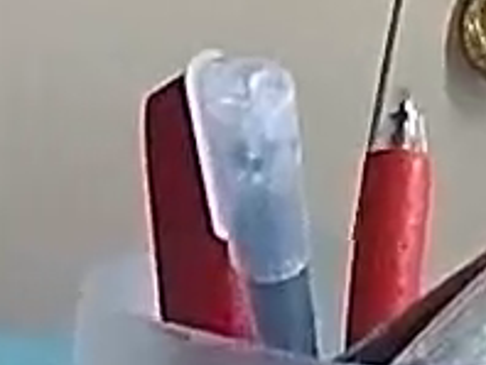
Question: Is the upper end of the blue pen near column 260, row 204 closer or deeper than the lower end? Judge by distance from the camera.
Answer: closer

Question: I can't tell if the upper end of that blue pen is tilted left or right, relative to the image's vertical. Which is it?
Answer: left

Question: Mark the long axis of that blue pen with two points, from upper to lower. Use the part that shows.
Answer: column 225, row 48 and column 295, row 360

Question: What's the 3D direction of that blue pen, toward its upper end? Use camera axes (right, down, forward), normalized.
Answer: (-0.15, -0.63, -0.76)

